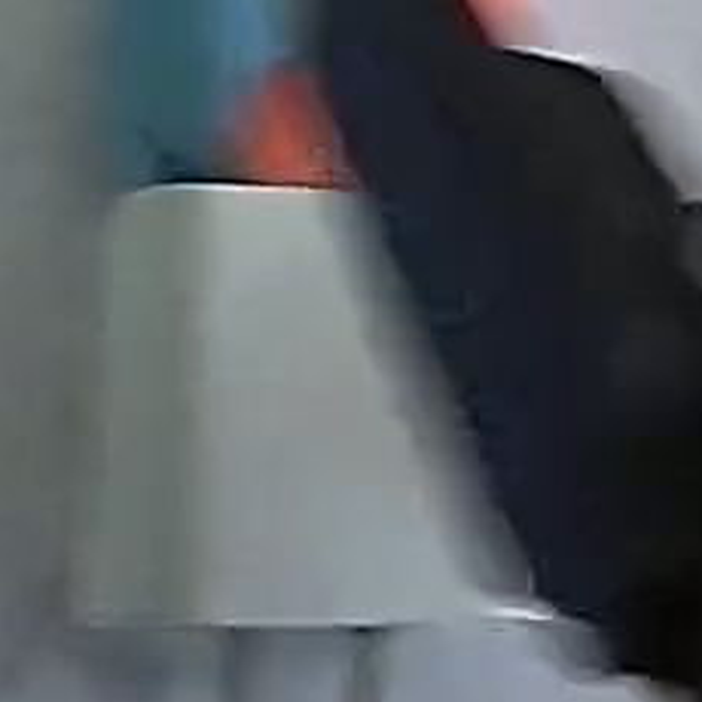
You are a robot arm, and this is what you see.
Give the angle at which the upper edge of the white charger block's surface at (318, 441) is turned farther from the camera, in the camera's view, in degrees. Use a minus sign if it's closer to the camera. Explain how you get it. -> Normal (right, down, forward): [0.27, -0.12, -0.95]
Result: 4
